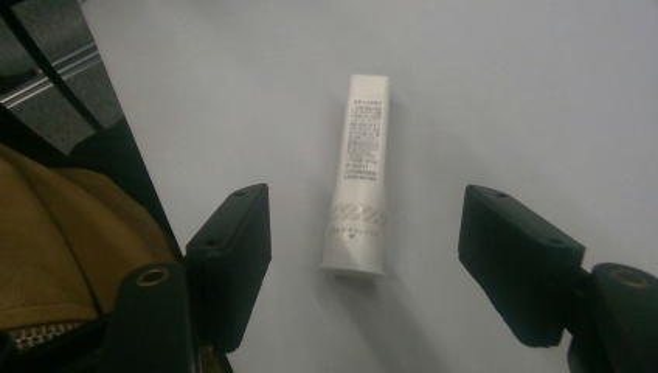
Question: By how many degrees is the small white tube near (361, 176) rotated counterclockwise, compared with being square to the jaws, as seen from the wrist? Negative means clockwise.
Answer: -9

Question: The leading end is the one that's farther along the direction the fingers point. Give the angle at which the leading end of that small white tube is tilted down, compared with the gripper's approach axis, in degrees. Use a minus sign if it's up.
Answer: -52

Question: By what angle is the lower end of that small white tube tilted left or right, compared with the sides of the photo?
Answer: left by 5 degrees

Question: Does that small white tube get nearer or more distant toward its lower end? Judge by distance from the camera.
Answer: nearer

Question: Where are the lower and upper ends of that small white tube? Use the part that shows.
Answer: (351, 276) and (371, 75)

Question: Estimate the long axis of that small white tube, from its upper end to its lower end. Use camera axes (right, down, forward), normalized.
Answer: (-0.12, 0.93, -0.33)

